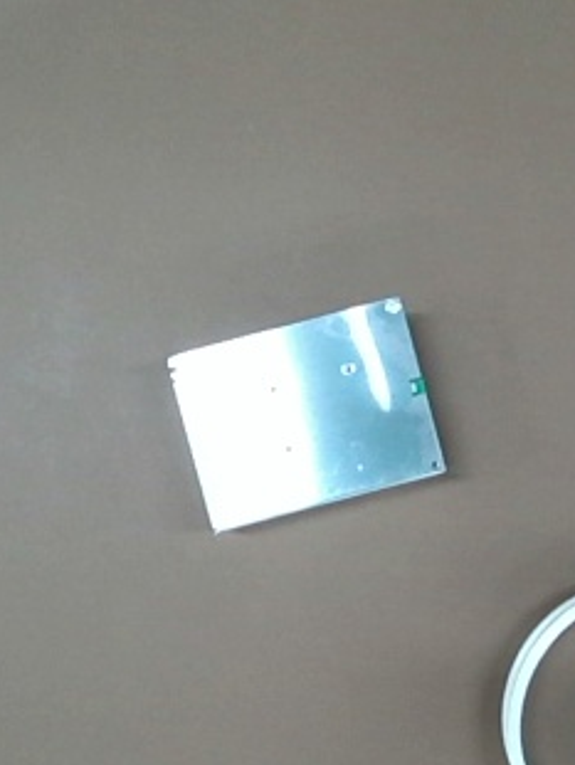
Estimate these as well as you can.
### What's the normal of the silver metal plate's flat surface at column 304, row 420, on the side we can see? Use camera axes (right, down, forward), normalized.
x=-0.09, y=-0.08, z=-0.99

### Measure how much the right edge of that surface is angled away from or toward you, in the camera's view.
4 deg toward.

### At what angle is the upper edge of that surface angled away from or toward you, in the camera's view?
3 deg away.

